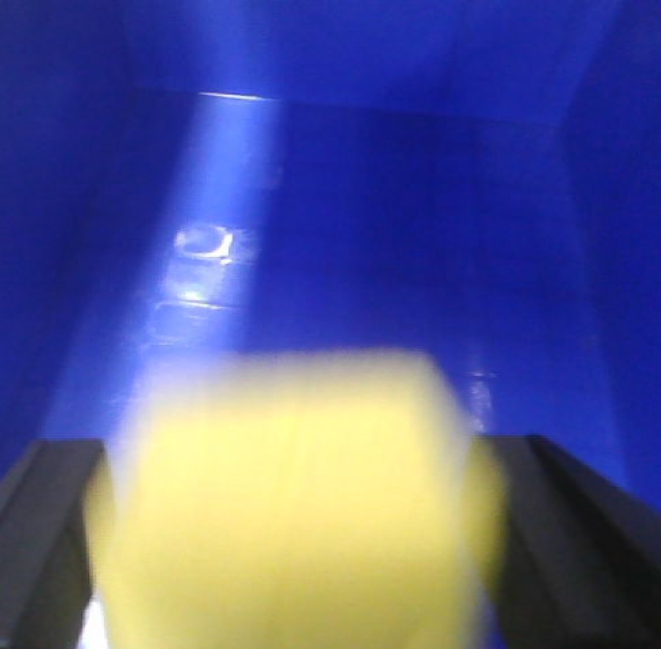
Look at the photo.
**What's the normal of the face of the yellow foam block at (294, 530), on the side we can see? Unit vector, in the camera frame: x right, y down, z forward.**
[0.05, -0.74, -0.67]

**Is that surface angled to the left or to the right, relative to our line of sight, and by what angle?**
To the right by 1 deg.

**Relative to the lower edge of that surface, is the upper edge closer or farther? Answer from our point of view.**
Farther.

